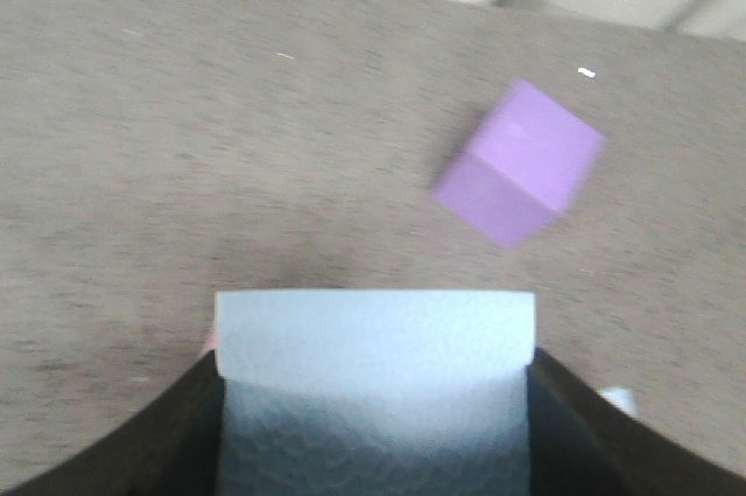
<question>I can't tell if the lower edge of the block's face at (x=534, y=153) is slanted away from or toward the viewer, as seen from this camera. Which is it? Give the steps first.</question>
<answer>Normal (right, down, forward): (0.25, -0.31, -0.91)
Result: toward the viewer</answer>
